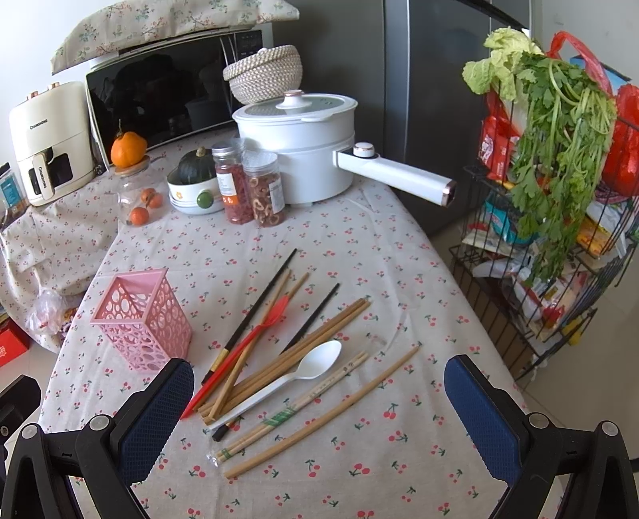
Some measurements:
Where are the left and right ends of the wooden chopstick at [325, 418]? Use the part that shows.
[225, 477] and [419, 347]
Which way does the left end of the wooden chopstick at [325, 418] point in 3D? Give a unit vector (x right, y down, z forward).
x=-0.81, y=0.40, z=-0.43
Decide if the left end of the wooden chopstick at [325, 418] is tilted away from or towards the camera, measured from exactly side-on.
towards
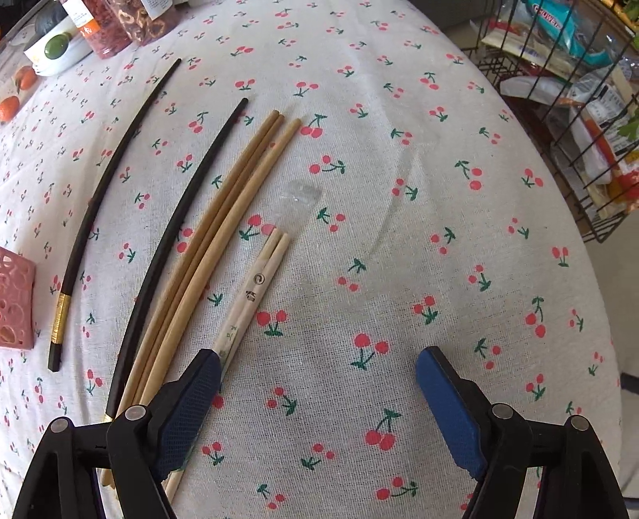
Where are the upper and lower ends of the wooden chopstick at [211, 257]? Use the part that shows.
[298, 118] and [145, 405]
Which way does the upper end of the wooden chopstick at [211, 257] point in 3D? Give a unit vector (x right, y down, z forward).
x=0.43, y=-0.87, z=0.23
